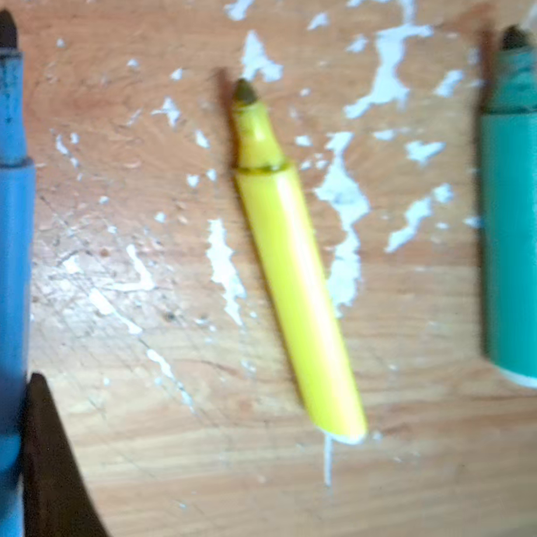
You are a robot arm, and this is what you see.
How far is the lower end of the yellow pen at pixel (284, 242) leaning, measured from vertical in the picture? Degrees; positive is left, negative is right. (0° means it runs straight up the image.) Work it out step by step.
Ends: lower (341, 442); upper (238, 80)
Result: -16
